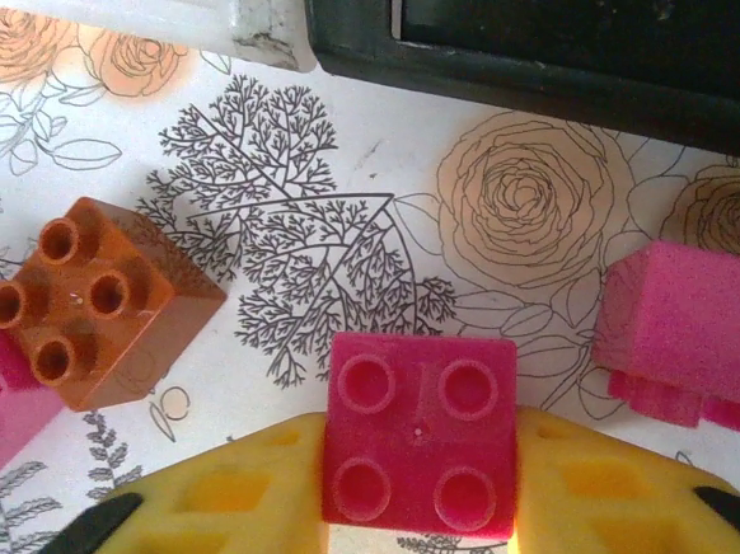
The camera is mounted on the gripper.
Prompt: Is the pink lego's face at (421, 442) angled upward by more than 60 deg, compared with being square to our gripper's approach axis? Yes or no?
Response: no

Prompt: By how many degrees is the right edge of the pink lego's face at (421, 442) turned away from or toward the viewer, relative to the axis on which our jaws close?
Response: toward the viewer by 7 deg

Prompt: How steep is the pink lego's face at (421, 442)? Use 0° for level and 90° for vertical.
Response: 4 deg

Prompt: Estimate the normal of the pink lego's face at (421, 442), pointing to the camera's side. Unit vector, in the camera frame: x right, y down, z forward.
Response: (-0.20, -0.13, -0.97)

